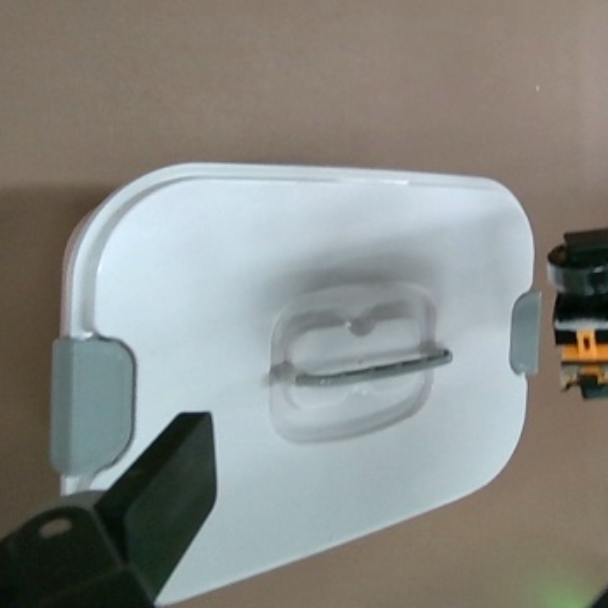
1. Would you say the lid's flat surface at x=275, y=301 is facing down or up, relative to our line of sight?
Down.
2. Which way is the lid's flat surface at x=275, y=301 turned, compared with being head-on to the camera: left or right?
Right.
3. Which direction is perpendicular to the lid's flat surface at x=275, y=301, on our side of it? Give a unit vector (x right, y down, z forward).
x=0.50, y=0.17, z=-0.85
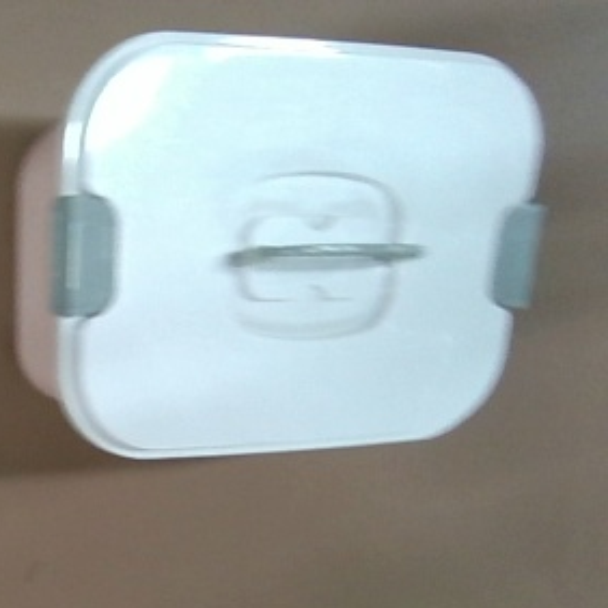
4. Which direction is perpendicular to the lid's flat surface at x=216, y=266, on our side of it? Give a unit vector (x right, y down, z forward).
x=0.63, y=0.03, z=-0.77
